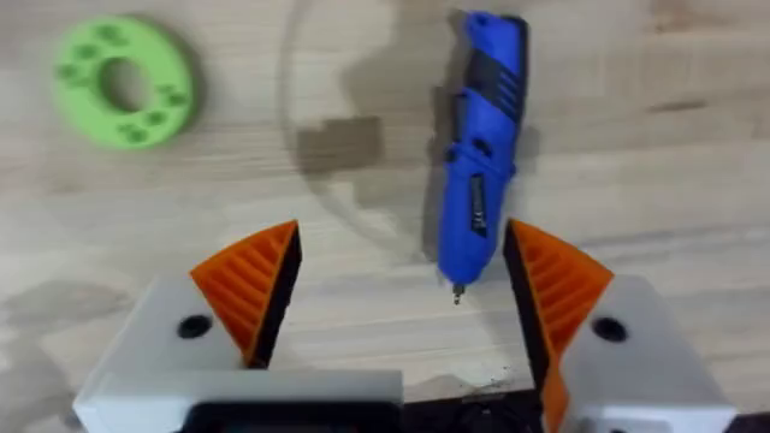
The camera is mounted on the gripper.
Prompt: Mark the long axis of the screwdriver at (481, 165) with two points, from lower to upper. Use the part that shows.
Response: (459, 304) and (504, 13)

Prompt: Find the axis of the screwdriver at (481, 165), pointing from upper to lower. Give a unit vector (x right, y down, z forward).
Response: (-0.09, 0.95, 0.29)

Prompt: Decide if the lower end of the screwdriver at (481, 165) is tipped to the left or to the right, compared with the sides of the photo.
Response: To the left

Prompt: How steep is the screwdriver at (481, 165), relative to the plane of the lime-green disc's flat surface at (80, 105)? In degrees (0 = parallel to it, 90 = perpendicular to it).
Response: 2°

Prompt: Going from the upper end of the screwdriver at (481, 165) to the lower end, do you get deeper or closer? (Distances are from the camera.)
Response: Deeper

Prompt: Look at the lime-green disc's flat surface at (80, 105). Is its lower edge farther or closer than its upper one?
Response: Farther

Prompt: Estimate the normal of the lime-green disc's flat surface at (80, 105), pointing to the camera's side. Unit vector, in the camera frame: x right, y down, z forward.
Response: (0.05, 0.33, -0.94)

